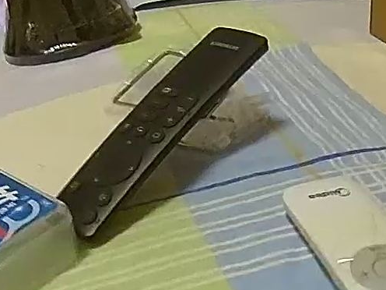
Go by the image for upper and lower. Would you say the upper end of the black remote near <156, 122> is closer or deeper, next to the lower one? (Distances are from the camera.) Deeper.
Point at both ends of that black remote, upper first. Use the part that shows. <253, 28> and <67, 225>
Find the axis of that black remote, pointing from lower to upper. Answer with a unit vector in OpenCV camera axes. x=0.59, y=-0.69, z=0.40
